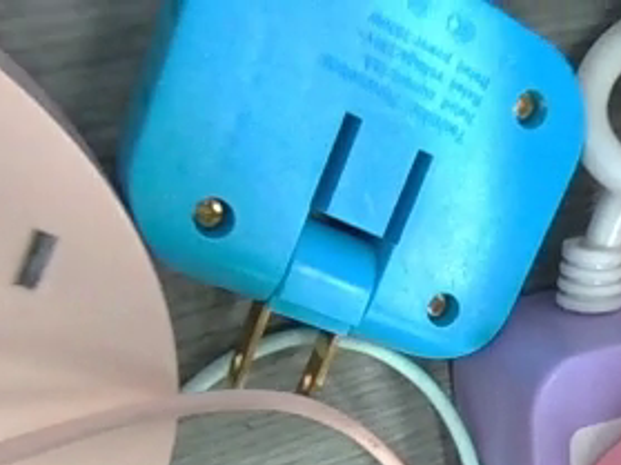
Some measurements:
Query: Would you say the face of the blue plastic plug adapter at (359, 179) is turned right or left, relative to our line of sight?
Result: Right
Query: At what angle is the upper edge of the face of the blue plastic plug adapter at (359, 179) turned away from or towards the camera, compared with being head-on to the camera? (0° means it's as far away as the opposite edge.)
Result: Towards by 11°
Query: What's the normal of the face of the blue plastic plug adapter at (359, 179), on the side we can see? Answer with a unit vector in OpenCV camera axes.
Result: x=0.25, y=0.22, z=-0.94
